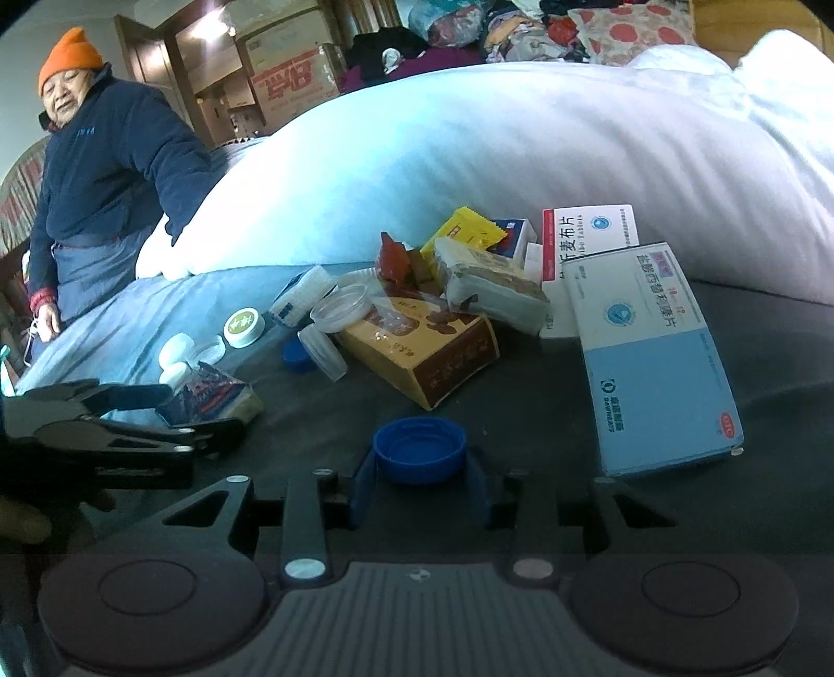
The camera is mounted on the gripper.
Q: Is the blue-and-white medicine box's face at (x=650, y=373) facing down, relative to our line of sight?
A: Nope
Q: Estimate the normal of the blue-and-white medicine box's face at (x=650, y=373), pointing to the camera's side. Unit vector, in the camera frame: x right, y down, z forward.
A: (-0.42, -0.54, -0.73)
